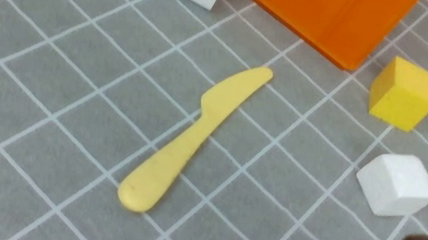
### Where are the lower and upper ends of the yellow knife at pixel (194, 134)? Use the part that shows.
(127, 209) and (260, 60)

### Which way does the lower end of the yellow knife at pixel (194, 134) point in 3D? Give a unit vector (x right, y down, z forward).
[-0.44, 0.50, -0.75]

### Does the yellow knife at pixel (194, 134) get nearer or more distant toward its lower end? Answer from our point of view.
nearer

